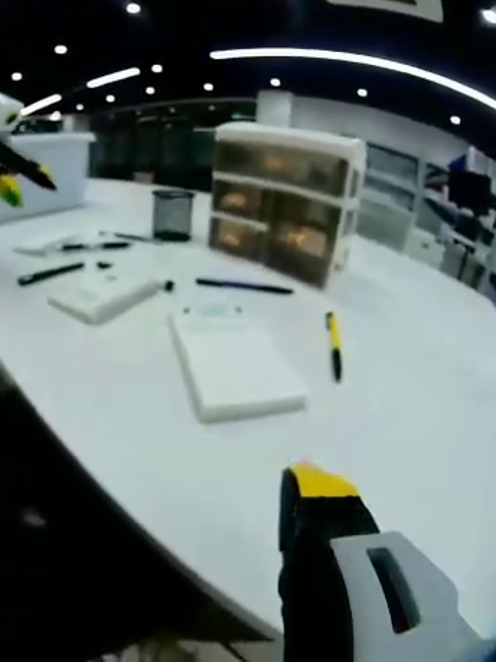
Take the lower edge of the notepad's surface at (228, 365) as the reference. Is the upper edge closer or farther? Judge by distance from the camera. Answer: farther
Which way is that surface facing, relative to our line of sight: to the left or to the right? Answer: right
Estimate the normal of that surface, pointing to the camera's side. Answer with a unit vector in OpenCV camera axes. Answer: [0.21, -0.84, -0.51]
